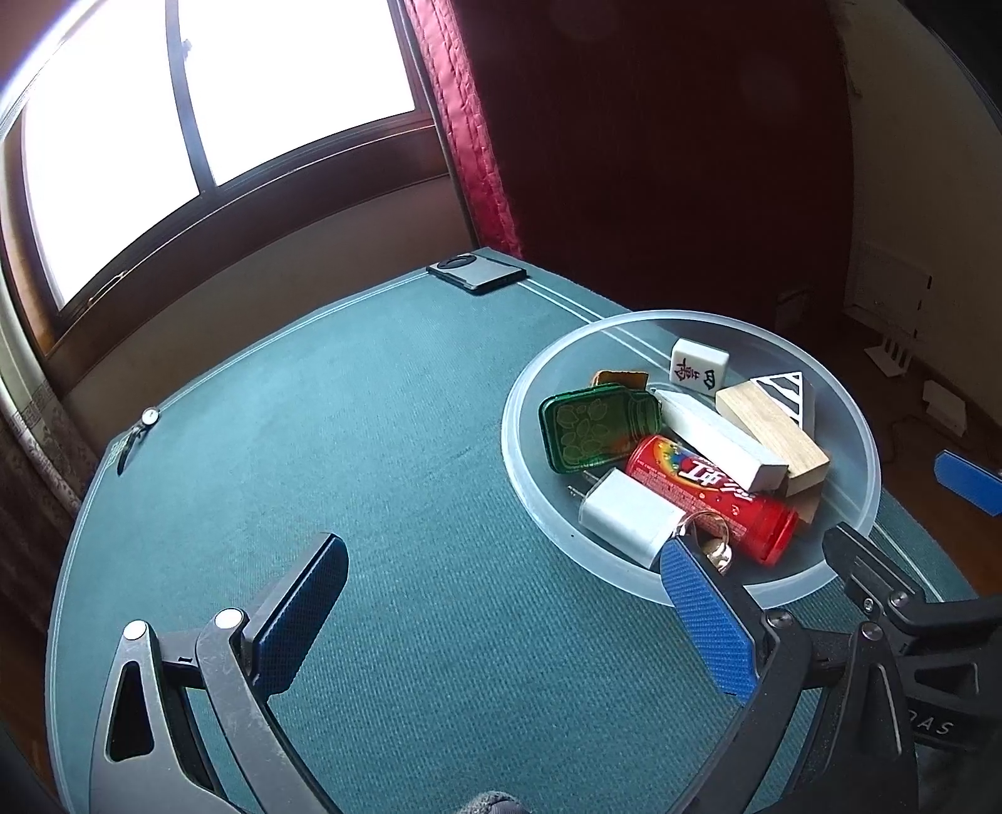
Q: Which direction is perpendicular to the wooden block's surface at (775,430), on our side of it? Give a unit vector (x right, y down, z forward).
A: (-0.33, -0.81, -0.48)
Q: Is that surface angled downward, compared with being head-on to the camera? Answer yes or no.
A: no
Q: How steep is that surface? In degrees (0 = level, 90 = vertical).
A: 13°
